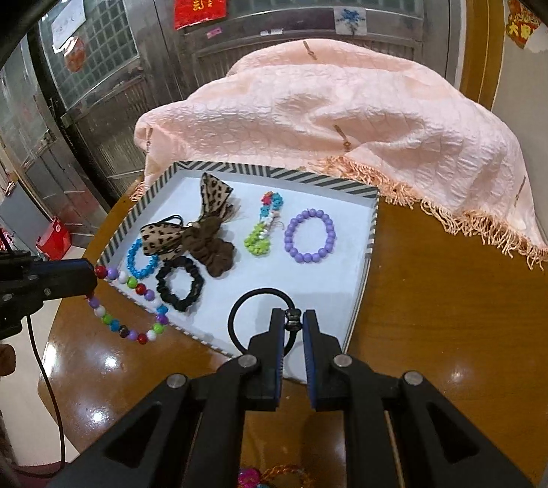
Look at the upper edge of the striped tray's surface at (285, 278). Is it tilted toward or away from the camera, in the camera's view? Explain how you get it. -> Normal (right, down, forward): x=-0.15, y=-0.57, z=-0.81
Result: Away from the camera
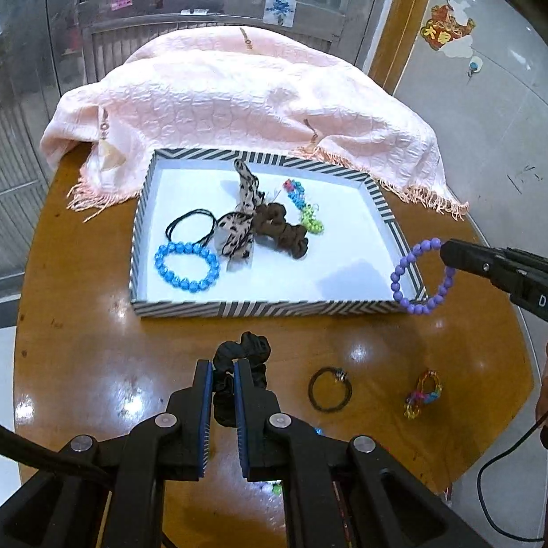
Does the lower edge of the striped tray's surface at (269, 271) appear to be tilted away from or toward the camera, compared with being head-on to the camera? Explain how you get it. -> Normal (right, down, forward): x=0.27, y=-0.51, z=-0.82
Result: Toward the camera
